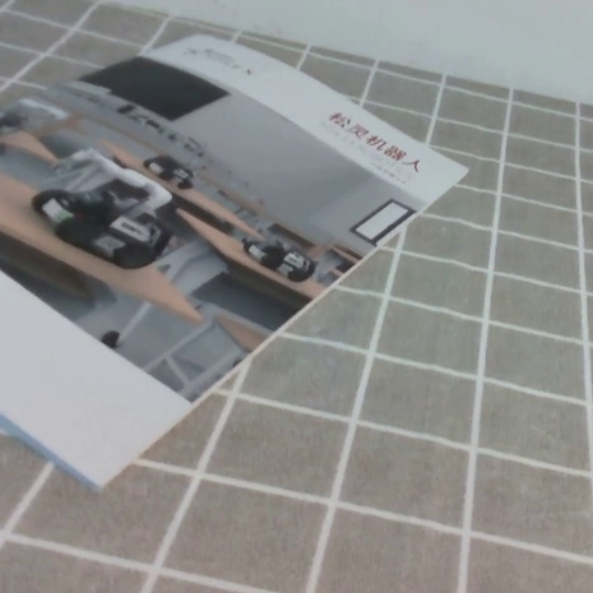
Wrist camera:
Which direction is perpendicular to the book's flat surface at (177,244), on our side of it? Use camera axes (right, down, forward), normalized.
(0.13, -0.74, -0.66)

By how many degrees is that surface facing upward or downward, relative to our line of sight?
51° up

